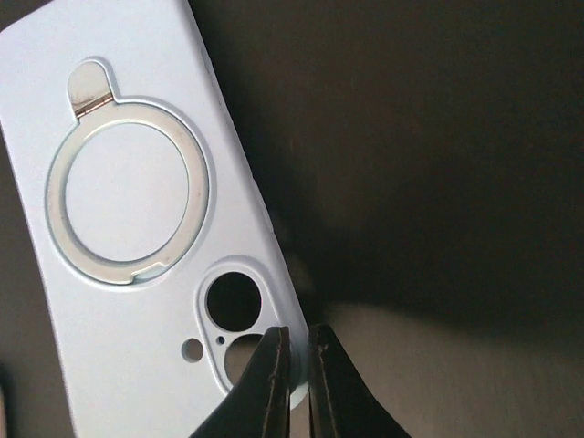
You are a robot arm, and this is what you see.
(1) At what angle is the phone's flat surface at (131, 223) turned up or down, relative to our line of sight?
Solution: 0 degrees.
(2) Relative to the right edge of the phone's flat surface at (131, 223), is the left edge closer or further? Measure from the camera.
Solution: Further.
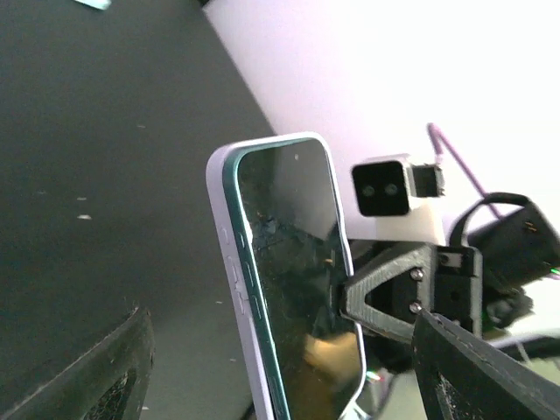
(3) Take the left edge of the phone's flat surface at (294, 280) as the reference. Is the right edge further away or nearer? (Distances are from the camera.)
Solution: Further away.
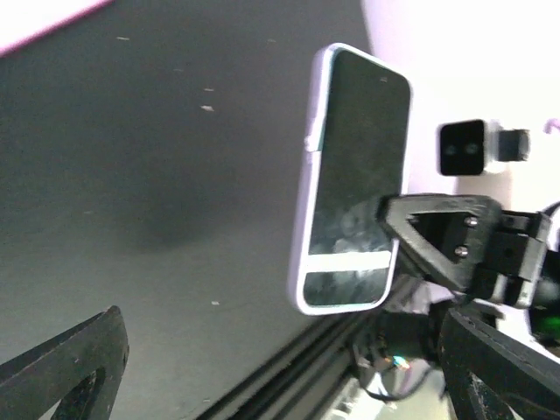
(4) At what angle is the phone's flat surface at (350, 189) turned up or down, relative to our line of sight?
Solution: 3 degrees down.
